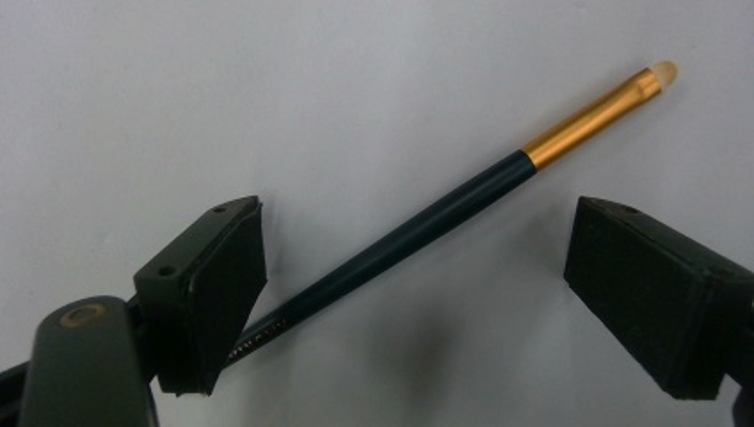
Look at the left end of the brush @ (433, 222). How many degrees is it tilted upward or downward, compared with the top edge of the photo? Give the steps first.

Ends: left (224, 356); right (674, 66)
Result: down by 33 deg

